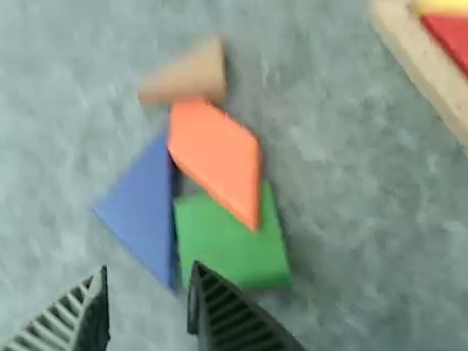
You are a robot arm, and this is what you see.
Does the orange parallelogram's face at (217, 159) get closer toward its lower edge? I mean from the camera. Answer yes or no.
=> Yes.
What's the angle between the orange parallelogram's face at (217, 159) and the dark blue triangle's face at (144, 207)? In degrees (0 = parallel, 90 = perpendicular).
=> 8 degrees.
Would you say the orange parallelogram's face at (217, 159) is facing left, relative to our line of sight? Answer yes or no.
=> Yes.
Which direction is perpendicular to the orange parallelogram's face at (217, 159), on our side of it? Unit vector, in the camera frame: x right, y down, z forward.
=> (-0.22, -0.45, -0.87)
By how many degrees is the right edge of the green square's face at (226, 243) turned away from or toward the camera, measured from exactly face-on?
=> Toward the camera by 8 degrees.
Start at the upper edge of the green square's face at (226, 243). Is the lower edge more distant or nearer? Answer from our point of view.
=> Nearer.
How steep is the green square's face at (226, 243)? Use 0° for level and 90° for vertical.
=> 3 degrees.
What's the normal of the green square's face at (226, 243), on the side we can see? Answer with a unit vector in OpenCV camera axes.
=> (-0.12, -0.43, -0.90)
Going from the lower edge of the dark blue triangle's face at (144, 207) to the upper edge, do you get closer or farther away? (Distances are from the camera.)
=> Farther away.
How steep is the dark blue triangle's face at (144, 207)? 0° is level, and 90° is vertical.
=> 2 degrees.
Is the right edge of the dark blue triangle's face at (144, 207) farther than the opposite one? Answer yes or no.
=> No.
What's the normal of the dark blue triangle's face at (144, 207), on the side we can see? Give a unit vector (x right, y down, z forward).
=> (-0.13, -0.37, -0.92)
